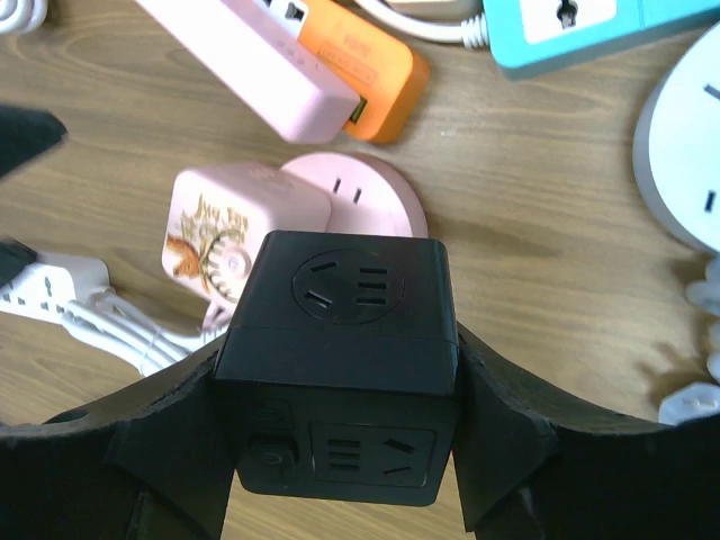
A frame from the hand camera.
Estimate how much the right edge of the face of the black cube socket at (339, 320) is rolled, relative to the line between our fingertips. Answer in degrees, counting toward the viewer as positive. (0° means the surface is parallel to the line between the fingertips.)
-1

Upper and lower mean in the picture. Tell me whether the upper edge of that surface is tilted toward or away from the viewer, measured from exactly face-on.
away

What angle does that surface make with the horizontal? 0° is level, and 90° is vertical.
65°

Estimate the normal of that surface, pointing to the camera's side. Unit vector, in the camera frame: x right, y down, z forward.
(0.00, -0.74, -0.68)

